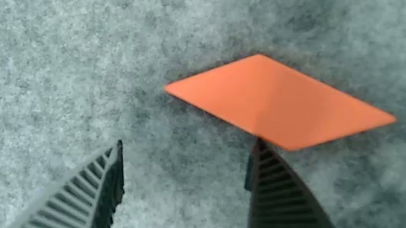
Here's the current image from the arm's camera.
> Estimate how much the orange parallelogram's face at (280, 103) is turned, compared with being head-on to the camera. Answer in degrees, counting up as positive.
-2
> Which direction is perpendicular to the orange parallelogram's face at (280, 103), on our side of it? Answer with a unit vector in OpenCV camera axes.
x=-0.02, y=0.07, z=-1.00
